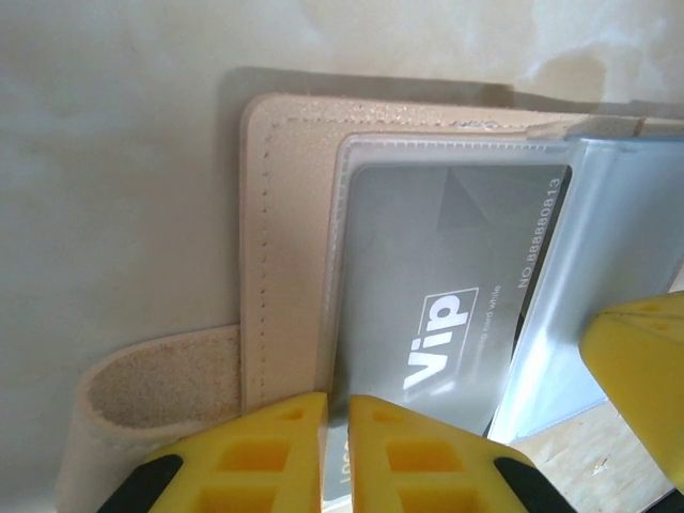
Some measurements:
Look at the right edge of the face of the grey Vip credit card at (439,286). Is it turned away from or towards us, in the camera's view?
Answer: away from us
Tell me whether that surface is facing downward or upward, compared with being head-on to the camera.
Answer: downward
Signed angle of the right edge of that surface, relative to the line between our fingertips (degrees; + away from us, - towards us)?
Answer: 25
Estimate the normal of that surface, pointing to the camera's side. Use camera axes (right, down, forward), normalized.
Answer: [0.43, 0.37, -0.82]
